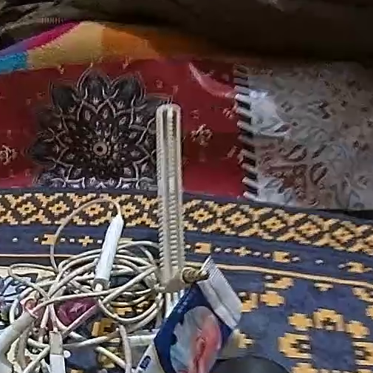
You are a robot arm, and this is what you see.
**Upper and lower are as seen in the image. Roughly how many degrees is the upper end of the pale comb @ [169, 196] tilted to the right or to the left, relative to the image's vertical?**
To the left by 2 deg

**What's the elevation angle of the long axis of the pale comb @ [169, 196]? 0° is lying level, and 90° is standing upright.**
40 deg

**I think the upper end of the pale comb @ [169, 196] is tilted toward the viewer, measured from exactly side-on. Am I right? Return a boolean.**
False

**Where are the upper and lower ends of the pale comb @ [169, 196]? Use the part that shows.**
[167, 103] and [173, 291]

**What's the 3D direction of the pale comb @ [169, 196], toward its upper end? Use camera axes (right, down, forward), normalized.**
[-0.05, -0.95, 0.30]

